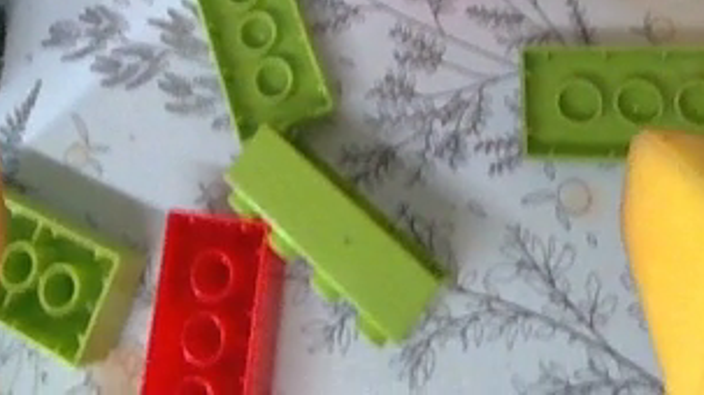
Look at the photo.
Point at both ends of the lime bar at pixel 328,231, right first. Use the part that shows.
424,318 and 238,149
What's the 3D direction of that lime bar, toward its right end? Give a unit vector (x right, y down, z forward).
(0.76, 0.62, -0.20)
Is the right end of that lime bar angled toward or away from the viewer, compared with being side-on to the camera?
toward
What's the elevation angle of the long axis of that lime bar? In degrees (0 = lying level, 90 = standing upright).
0°
